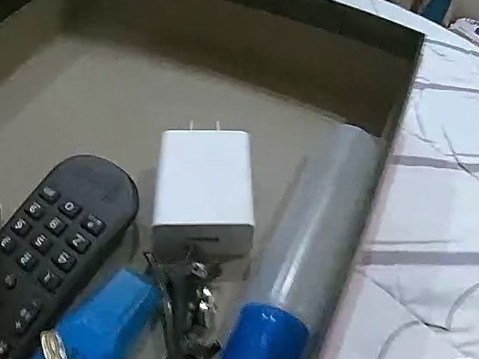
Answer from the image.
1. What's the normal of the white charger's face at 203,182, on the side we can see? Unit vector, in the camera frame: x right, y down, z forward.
[0.08, -0.64, -0.76]
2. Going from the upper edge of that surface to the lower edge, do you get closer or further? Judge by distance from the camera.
Closer
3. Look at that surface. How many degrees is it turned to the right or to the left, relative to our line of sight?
1 deg right
